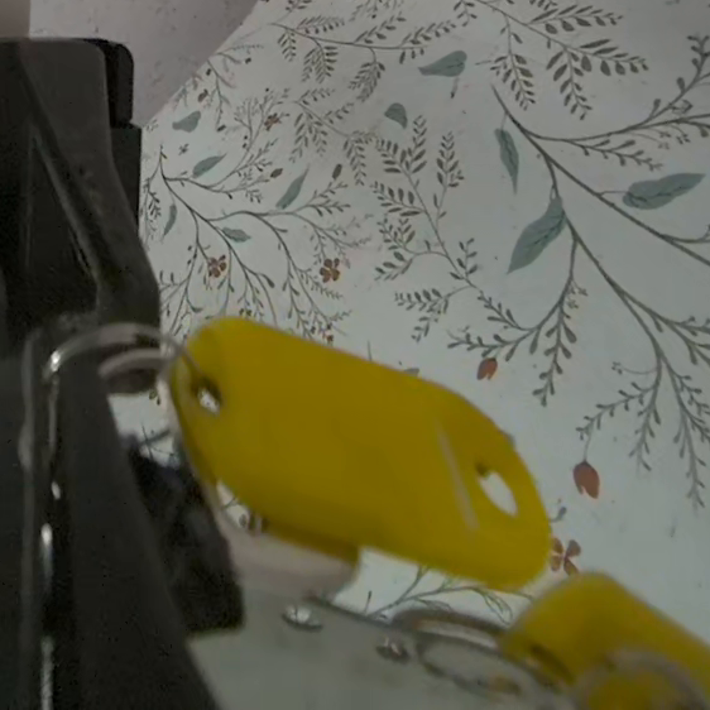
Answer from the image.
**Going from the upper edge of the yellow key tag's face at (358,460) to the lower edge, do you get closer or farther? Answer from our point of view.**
Closer.

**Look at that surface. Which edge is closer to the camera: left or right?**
The left edge.

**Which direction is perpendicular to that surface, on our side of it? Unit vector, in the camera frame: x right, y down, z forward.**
(0.55, -0.50, -0.67)

